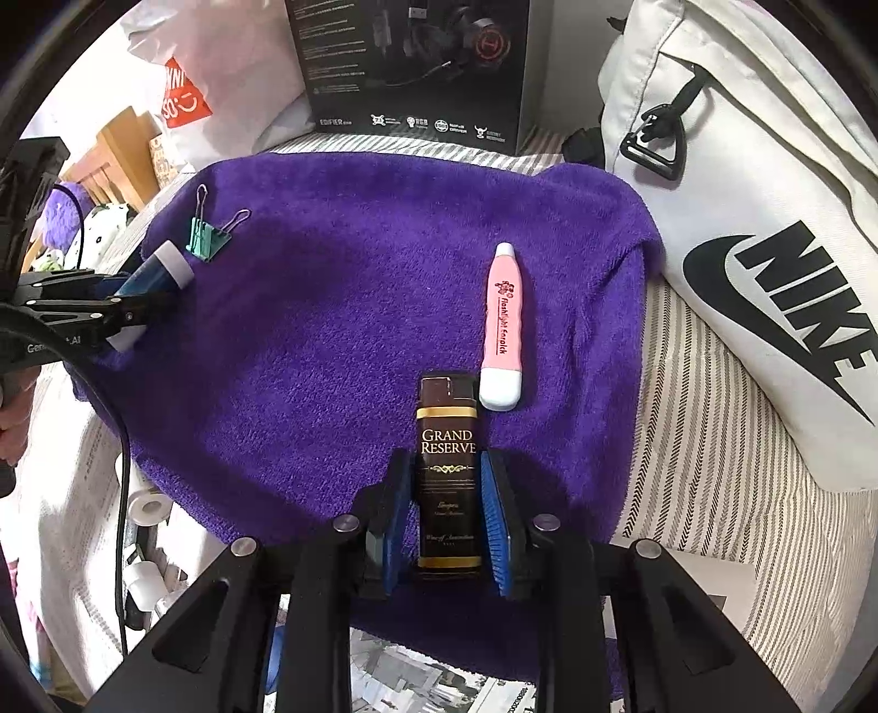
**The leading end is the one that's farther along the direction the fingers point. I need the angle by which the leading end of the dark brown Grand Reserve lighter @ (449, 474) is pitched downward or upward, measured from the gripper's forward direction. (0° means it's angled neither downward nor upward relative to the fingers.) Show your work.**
Ends: upper (449, 372); lower (449, 576)
Axis, lower to upper (right, down, forward): x=0.01, y=-0.88, z=0.47
Fingers: x=0.02, y=-0.21, z=0.98
Result: 50 deg up

